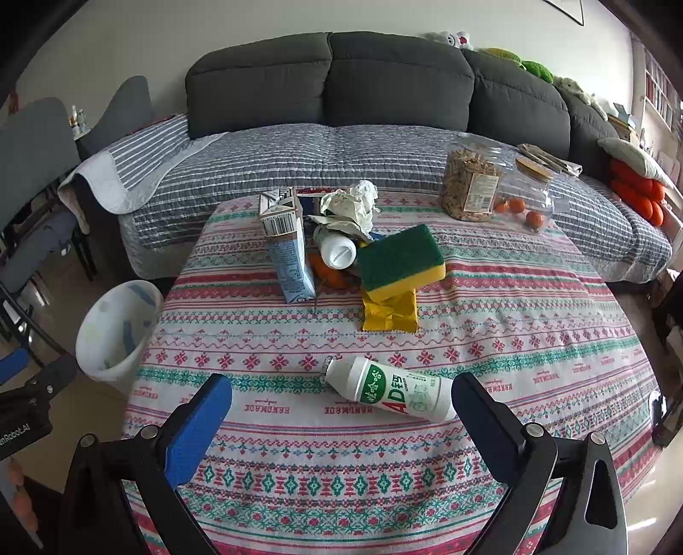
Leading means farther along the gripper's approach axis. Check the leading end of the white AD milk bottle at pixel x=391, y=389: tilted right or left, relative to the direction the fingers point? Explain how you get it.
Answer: Ends: left x=322, y=367; right x=461, y=406
Axis, right to left (right, down, forward): x=-0.93, y=-0.22, z=0.28
Fingers: x=0.00, y=-0.17, z=0.98
Result: Left.
